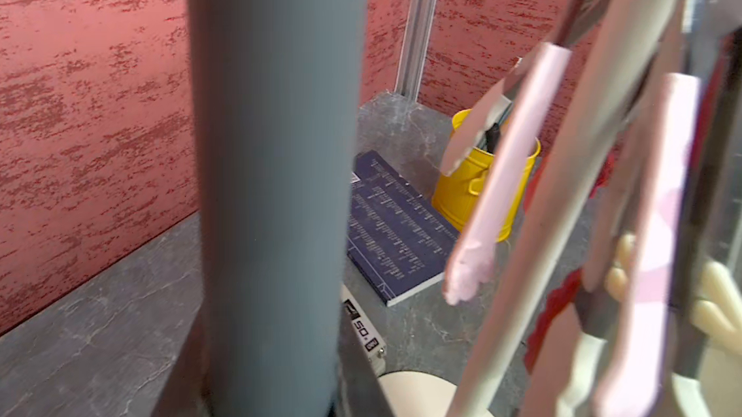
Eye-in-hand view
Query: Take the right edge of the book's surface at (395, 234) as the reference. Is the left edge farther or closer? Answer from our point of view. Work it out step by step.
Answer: Normal (right, down, forward): x=0.15, y=-0.73, z=-0.67
Result: closer
